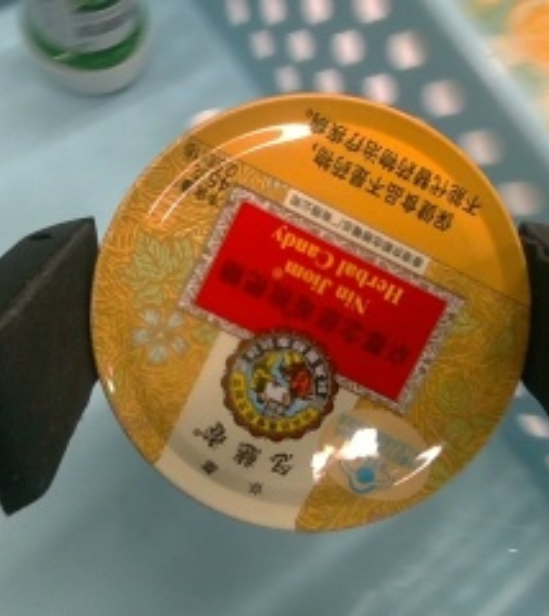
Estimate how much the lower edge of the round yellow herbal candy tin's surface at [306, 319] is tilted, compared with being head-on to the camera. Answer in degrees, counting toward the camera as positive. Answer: -5
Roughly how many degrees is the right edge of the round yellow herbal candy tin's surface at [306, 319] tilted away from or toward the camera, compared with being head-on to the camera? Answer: 7 deg away from the camera
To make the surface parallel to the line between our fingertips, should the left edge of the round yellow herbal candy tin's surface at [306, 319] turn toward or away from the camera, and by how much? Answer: Turn it 3 deg away from the camera
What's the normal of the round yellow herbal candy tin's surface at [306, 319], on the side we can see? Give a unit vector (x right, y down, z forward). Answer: (0.06, 0.06, -1.00)
